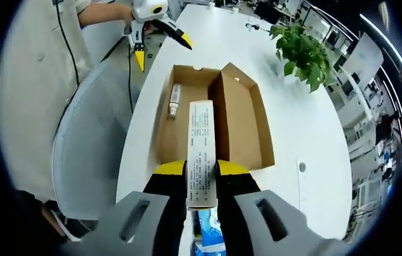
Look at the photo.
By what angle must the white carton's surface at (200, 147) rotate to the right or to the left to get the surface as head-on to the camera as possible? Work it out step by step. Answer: Normal (right, down, forward): x=-0.02, y=-0.46, z=-0.89
Result: Turn it right by 2°
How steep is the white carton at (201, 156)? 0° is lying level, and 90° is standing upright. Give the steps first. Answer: Ends: lower (202, 210); upper (200, 100)
Axis, upper to lower (right, down, forward): x=0.01, y=0.89, z=-0.45
Up: x=0.14, y=-0.41, z=-0.90
Result: 2°
